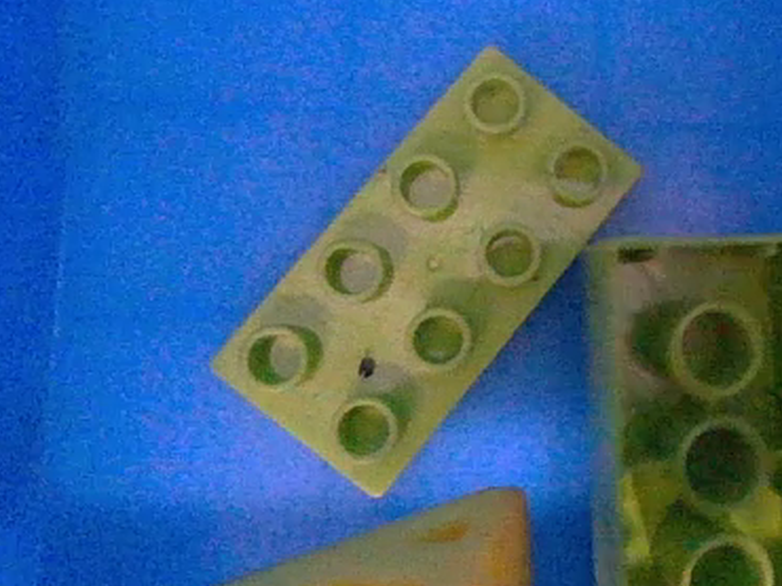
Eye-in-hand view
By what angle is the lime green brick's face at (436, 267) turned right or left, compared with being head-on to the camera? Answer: Left by 6 deg.
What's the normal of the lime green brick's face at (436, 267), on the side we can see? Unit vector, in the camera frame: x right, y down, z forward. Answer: (-0.15, 0.00, -0.99)
